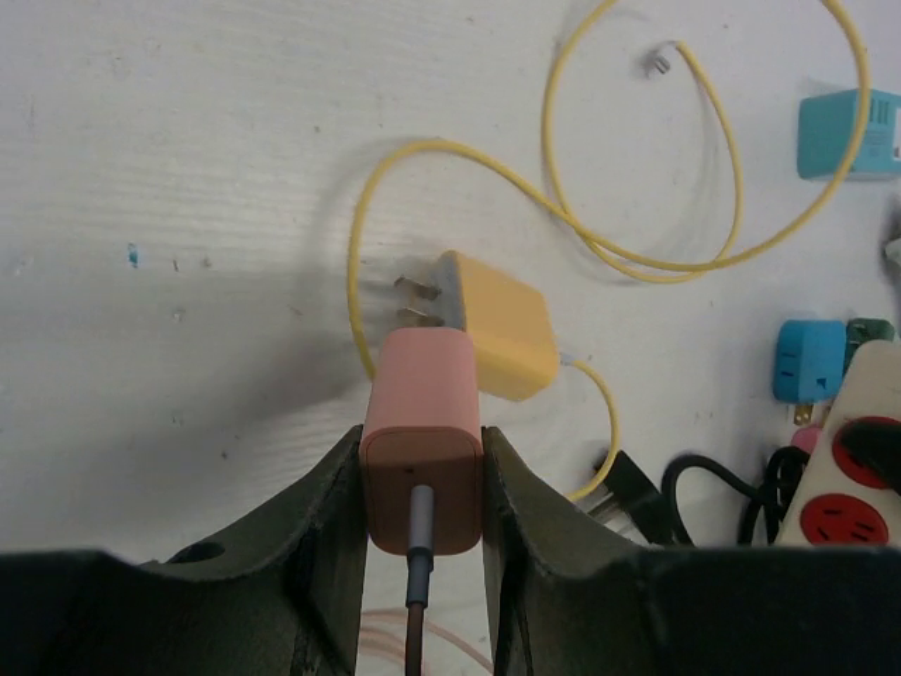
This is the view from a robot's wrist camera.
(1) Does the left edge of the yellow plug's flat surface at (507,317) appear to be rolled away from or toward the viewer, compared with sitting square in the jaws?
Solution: Toward
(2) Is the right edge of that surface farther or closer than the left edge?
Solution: Farther
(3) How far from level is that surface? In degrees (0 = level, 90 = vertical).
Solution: 34 deg
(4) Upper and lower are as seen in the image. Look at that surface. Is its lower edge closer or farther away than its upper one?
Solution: Closer
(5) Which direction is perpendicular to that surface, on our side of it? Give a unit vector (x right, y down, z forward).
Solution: (0.58, -0.47, -0.67)
